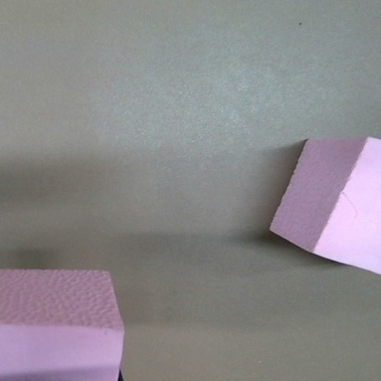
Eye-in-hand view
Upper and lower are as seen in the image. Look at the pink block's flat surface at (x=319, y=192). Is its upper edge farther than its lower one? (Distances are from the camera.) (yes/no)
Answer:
Yes.
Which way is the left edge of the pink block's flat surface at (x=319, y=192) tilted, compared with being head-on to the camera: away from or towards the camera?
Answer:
Away from the camera.
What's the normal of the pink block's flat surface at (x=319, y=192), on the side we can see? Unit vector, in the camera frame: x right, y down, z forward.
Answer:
(-0.93, -0.30, -0.20)
